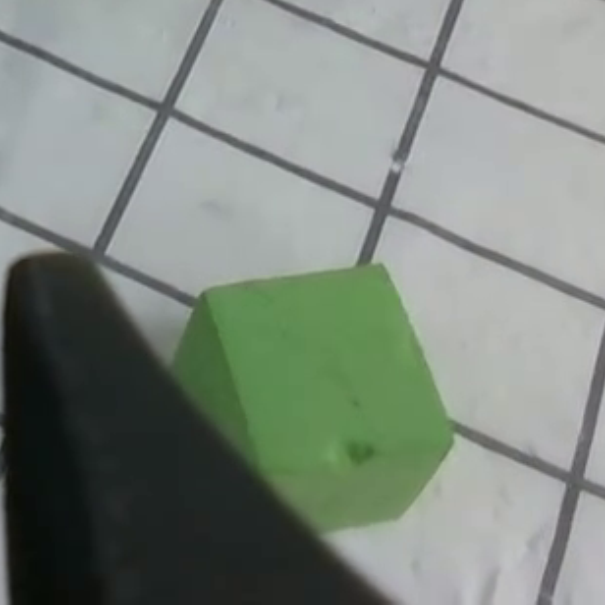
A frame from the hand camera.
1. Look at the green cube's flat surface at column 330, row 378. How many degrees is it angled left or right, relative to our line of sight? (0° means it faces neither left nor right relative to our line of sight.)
16 degrees right
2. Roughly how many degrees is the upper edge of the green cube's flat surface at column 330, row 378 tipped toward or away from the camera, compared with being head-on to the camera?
25 degrees away
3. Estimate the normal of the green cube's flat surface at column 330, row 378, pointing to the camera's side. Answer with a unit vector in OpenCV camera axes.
(0.23, -0.45, -0.86)
